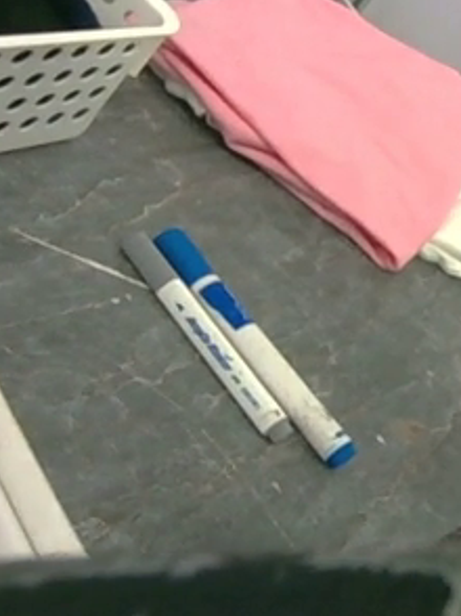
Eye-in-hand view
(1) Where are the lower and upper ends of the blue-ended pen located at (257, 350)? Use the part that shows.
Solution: (346, 462) and (164, 230)
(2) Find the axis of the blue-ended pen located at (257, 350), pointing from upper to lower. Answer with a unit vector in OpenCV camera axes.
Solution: (0.54, 0.76, -0.36)
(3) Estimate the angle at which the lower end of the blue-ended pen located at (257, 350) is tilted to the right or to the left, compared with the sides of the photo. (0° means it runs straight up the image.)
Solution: To the right by 38 degrees
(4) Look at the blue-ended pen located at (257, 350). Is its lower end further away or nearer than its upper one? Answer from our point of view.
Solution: Nearer
